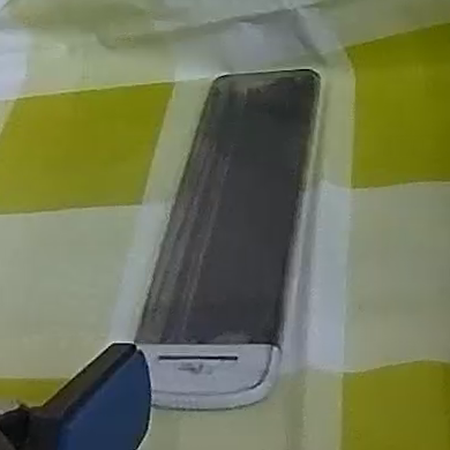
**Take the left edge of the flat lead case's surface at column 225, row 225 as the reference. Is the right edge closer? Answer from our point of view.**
yes

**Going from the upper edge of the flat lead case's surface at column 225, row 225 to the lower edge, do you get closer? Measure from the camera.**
yes

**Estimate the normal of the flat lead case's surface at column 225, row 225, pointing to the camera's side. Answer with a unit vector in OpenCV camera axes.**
[-0.30, -0.68, -0.67]

